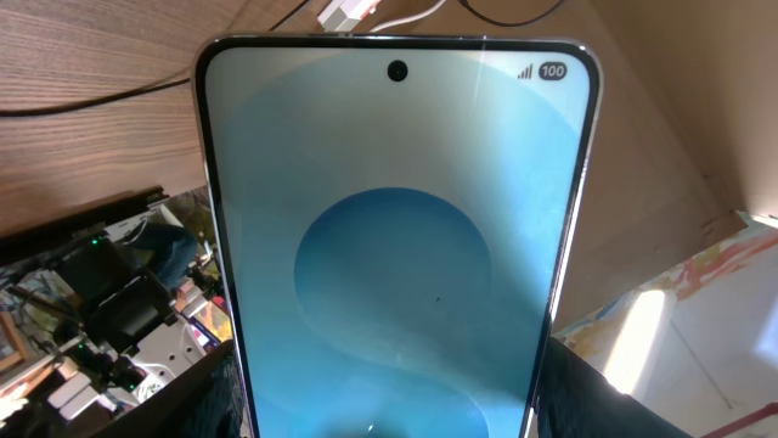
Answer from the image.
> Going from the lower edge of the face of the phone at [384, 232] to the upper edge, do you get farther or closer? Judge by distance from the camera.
Closer
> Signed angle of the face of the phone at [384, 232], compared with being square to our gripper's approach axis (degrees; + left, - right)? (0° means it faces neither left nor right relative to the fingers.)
1
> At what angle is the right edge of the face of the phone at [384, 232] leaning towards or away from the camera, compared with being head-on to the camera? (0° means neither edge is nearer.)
Towards the camera by 2 degrees
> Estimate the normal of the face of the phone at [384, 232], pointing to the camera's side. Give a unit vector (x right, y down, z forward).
[-0.03, 0.34, -0.94]
